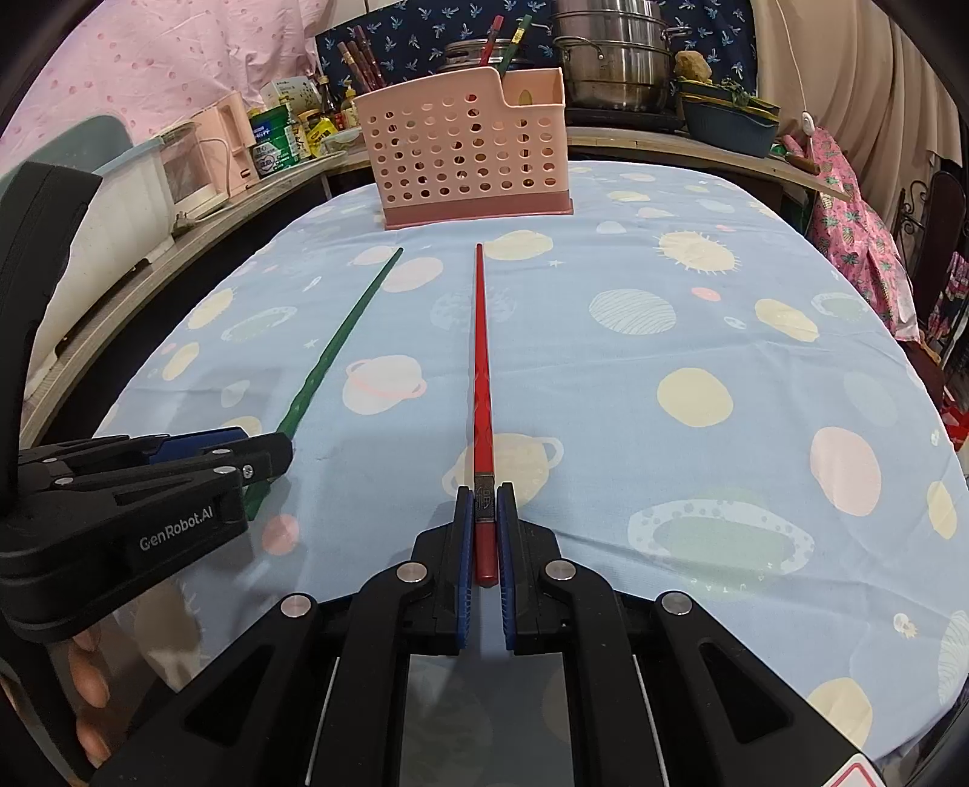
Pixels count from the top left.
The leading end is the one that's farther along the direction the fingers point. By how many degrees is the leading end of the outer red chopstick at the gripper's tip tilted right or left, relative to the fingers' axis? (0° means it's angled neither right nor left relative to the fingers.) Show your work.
Ends: upper (478, 244); lower (486, 586)
Axis, lower to upper (right, down, forward): (-0.02, -0.70, 0.72)
Fingers: (0.01, -0.22, 0.98)
Result: Left by 2°.
